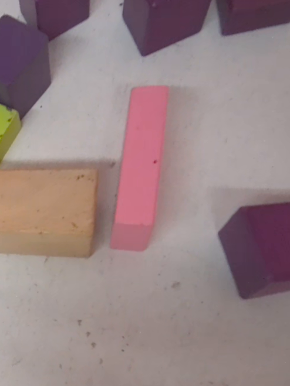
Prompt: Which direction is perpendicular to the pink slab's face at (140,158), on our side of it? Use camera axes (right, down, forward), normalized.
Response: (0.09, -0.42, -0.90)

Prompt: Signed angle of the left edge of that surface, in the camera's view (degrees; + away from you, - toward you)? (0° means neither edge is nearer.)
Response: -4

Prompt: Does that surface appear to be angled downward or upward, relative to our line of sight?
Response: Up.

